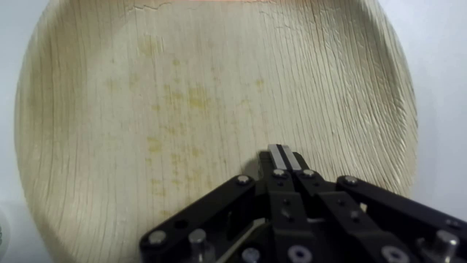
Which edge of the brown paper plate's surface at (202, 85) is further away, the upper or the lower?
Upper
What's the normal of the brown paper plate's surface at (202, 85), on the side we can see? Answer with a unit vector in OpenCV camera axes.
[-0.03, -0.08, -1.00]
